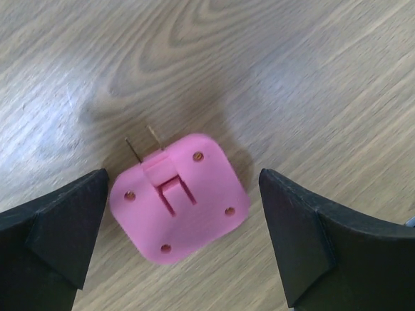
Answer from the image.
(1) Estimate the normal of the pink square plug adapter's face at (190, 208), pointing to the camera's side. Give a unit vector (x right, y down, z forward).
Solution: [0.17, 0.24, -0.96]
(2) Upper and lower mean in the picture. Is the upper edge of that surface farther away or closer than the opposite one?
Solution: closer
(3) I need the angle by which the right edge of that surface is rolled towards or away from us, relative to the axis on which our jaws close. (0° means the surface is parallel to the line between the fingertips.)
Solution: away by 7°
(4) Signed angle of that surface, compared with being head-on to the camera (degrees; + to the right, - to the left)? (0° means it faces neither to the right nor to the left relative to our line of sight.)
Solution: 7
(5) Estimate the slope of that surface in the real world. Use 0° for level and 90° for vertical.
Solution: 2°
